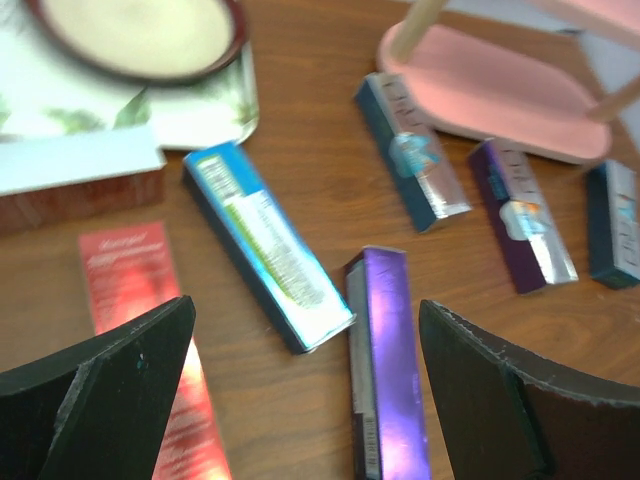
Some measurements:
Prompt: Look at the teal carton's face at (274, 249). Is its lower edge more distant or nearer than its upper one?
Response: Nearer

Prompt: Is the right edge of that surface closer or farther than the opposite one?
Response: Farther

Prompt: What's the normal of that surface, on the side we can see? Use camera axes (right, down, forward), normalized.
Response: x=0.34, y=-0.39, z=-0.86

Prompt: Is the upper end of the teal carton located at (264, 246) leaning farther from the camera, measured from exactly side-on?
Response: Yes

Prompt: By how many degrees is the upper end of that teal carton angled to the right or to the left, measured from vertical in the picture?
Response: Left by 32°

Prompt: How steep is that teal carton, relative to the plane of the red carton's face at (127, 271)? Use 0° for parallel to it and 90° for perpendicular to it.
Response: 1°

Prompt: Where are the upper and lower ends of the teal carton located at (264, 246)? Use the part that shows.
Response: (201, 146) and (325, 342)

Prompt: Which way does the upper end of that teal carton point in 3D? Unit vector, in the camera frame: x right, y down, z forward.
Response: x=-0.54, y=-0.83, z=0.15

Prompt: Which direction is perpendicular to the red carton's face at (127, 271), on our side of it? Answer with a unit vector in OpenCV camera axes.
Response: x=0.33, y=-0.39, z=-0.86

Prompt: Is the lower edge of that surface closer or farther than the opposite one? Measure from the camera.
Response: Closer

